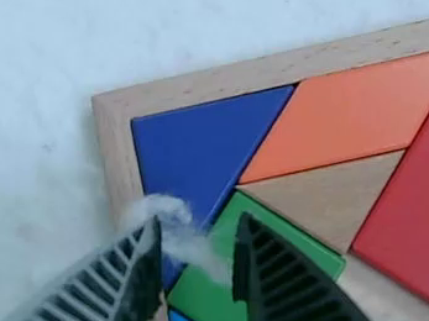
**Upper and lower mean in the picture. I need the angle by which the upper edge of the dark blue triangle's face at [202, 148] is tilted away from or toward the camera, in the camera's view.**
Away by 7 degrees

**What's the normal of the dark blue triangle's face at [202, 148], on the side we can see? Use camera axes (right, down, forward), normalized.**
x=0.01, y=-0.10, z=-1.00

